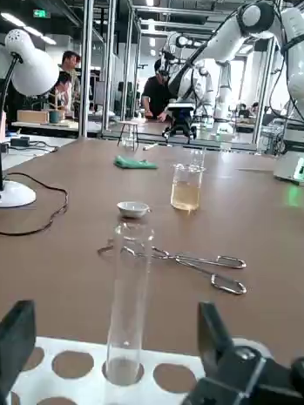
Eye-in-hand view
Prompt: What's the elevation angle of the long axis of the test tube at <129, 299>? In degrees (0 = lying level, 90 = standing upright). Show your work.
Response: Ends: upper <137, 223>; lower <121, 385>
Axis, lower to upper (right, down, forward): [0.10, -0.98, -0.15]
Up: [0.10, -0.96, -0.28]
Result: 82 degrees

